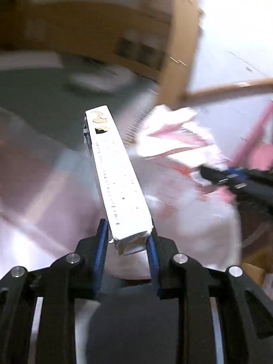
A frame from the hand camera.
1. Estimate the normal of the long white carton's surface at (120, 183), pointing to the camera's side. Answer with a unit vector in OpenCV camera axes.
(-0.05, -0.60, -0.80)
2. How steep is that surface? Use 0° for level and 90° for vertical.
23 degrees.
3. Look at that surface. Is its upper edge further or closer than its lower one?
Further.
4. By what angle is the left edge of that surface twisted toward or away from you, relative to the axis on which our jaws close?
Away from me by 6 degrees.
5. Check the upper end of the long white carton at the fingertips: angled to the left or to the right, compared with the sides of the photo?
To the left.
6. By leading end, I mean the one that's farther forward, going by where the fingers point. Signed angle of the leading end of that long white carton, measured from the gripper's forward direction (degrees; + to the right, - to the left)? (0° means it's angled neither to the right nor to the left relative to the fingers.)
-17
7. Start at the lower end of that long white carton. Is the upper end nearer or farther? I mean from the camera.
Farther.
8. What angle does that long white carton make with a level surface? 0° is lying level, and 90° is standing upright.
0 degrees.
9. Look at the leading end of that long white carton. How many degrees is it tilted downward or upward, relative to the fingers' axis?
Upward by 35 degrees.
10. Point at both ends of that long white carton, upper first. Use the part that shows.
(97, 107) and (138, 251)
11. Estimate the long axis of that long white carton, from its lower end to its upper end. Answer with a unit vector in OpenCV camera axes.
(-0.28, -0.76, 0.58)
